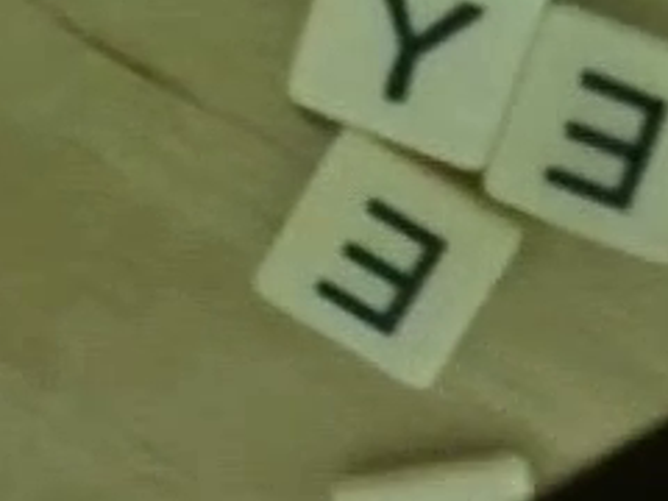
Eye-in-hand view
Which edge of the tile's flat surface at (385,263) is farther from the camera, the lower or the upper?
Lower

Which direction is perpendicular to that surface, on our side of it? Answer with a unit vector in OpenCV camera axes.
[-0.28, 0.37, -0.89]

